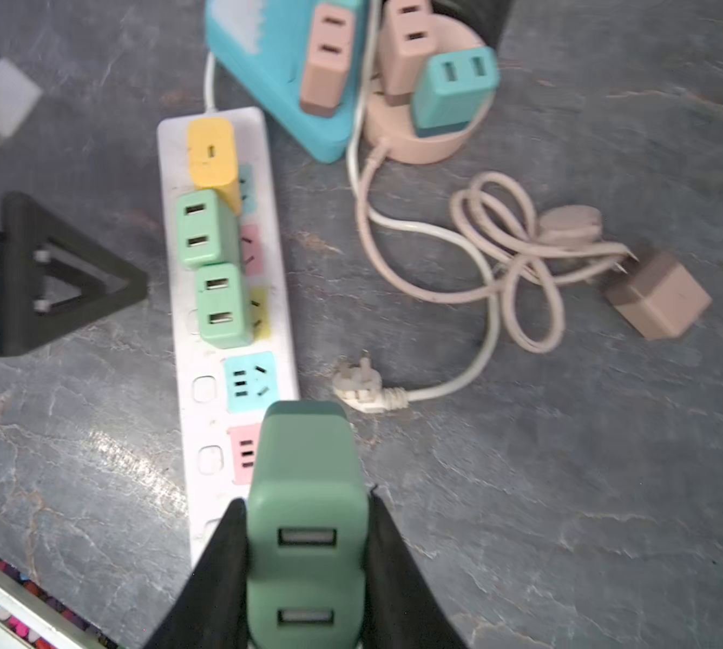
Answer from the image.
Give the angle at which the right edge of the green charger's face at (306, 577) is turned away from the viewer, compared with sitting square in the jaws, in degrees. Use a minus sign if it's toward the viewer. -1
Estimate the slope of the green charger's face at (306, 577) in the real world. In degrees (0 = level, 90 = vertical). 17 degrees
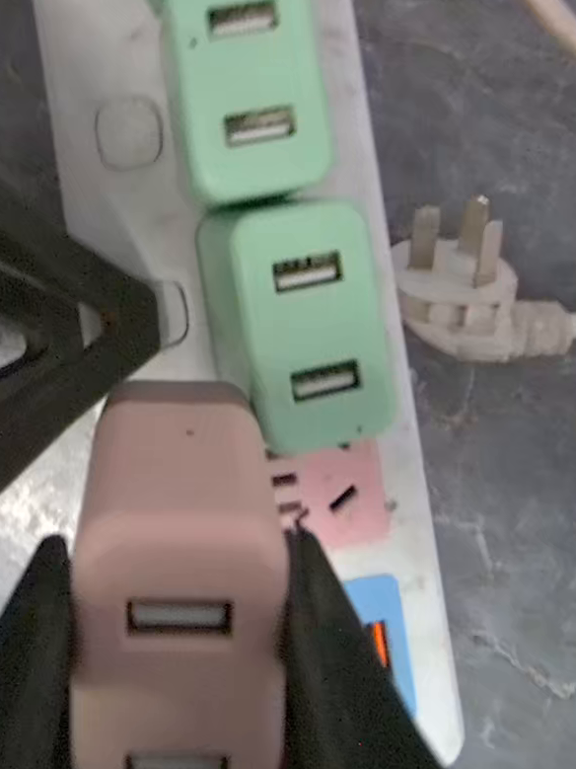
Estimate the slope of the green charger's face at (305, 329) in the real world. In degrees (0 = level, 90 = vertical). 1 degree
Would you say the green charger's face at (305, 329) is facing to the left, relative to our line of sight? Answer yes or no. no
